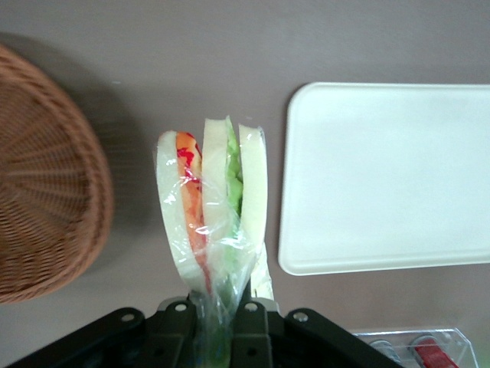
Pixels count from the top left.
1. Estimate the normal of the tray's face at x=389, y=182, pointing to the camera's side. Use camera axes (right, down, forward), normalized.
(0.13, 0.36, -0.92)
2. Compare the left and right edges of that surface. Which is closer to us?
The left edge.
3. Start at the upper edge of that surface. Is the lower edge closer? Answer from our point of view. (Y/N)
N
